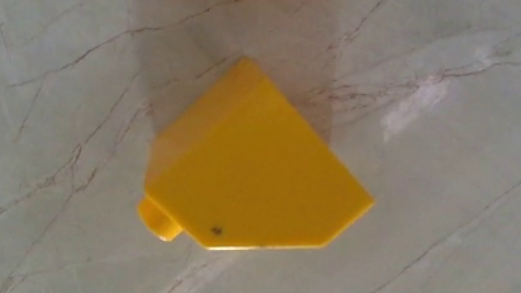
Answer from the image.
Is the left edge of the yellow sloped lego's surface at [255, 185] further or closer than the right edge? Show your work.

Normal (right, down, forward): x=0.15, y=0.27, z=-0.95
Result: Closer

